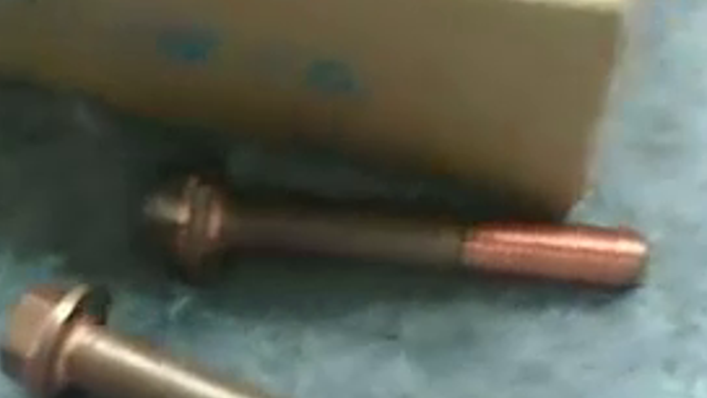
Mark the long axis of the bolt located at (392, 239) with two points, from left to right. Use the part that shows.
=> (144, 218) and (646, 261)
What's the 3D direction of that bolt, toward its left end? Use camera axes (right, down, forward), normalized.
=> x=-0.99, y=-0.09, z=0.06
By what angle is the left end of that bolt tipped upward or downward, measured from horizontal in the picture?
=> upward by 5 degrees
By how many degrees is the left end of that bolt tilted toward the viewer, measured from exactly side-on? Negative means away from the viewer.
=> -1
